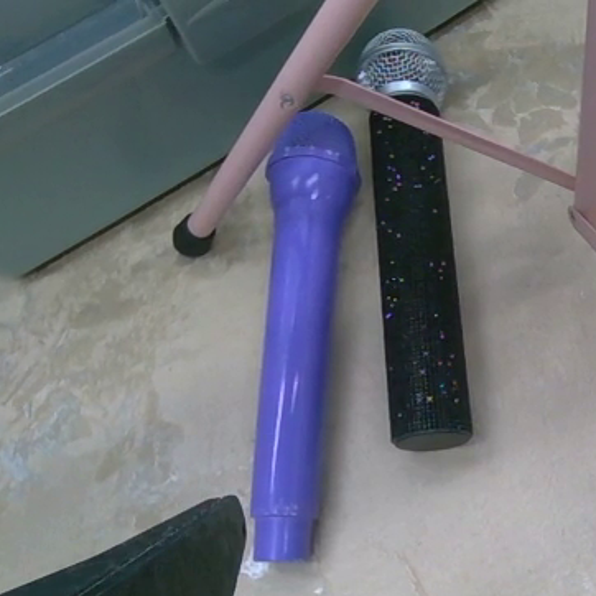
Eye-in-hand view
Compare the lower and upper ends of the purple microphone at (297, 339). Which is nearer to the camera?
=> lower
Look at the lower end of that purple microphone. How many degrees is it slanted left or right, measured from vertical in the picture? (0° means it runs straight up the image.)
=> left by 5 deg
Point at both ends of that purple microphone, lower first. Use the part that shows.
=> (277, 561) and (319, 111)
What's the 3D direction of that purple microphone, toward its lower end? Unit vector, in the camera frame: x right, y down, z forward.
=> (-0.10, 0.93, -0.36)
